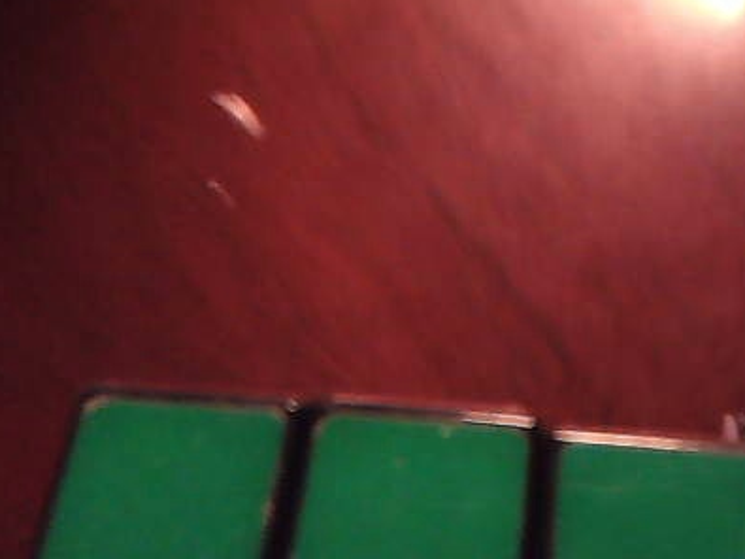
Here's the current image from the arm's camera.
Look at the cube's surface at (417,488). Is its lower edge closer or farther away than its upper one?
closer

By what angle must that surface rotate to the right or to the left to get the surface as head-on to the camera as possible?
turn it 3° right

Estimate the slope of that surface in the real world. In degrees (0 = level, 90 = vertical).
12°

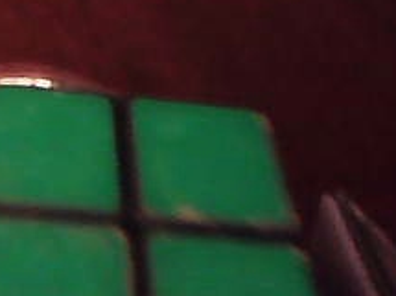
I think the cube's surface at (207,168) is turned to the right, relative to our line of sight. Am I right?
yes

